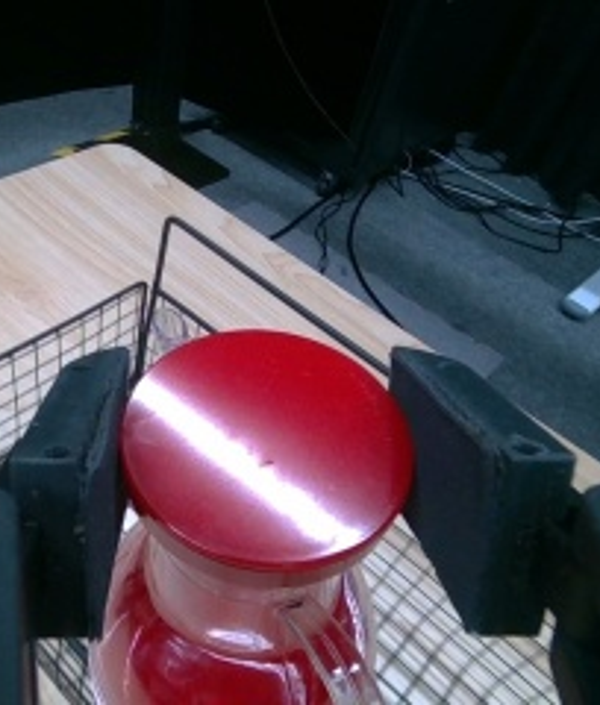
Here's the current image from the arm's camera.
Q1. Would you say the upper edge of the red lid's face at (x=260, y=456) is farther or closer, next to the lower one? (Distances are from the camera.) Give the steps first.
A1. Normal (right, down, forward): [0.17, -0.66, -0.73]
Result: Farther.

